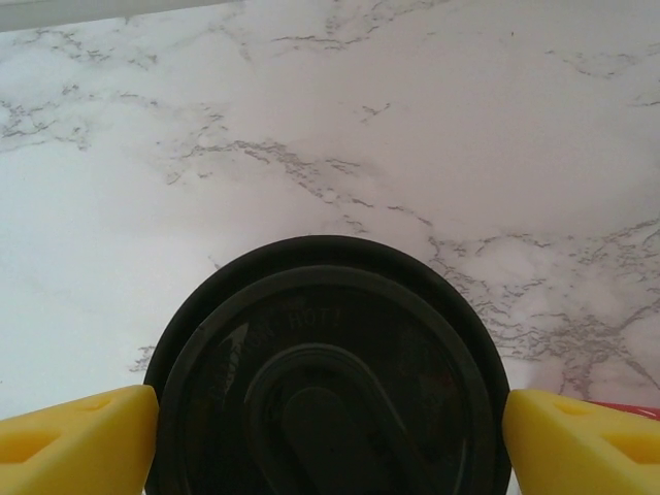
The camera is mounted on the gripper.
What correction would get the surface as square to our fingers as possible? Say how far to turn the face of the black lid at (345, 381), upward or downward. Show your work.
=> Normal (right, down, forward): (-0.02, -0.06, -1.00)
Fingers: (0.01, -0.41, 0.91)
Result: turn it 28° down
